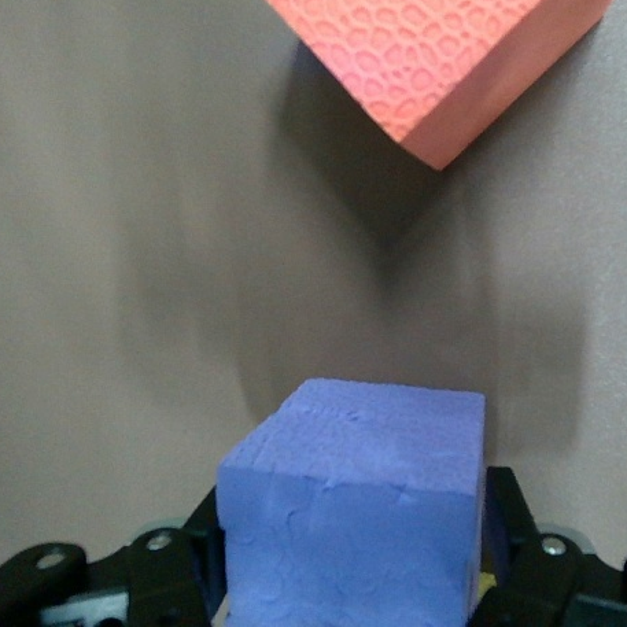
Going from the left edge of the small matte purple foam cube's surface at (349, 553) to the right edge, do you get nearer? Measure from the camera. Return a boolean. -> true
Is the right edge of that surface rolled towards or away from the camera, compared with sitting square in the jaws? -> towards
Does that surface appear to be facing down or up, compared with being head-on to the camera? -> down
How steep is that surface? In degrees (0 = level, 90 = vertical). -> 3 degrees
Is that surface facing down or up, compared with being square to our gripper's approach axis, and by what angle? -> down by 3 degrees
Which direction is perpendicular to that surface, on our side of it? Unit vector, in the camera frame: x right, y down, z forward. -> (-0.33, 0.16, -0.93)
